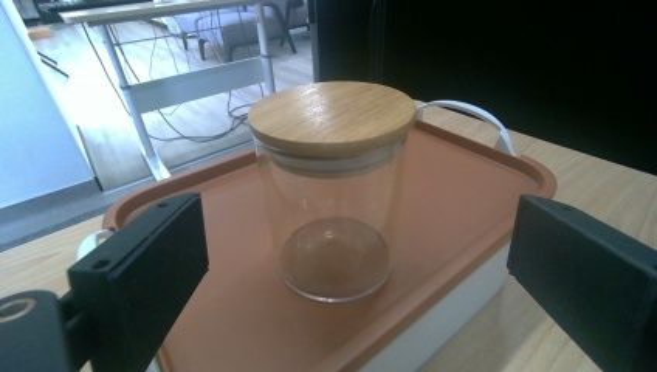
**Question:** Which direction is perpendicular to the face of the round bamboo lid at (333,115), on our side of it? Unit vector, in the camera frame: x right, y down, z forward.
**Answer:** x=-0.04, y=-0.82, z=-0.57

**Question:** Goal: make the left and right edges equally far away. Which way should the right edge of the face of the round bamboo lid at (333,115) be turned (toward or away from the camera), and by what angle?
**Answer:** turn it away from the camera by 5°

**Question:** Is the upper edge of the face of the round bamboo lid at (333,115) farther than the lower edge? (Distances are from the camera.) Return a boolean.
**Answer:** true

